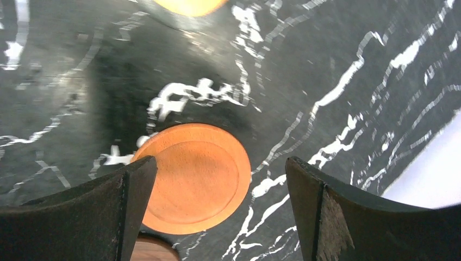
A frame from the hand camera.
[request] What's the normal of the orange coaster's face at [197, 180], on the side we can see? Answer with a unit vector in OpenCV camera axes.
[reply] [0.25, 0.36, -0.90]
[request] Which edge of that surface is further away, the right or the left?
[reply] right
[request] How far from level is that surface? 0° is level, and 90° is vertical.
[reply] 3 deg
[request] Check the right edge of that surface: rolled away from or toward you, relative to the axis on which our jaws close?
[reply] away
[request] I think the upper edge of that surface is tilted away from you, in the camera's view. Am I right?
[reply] nope
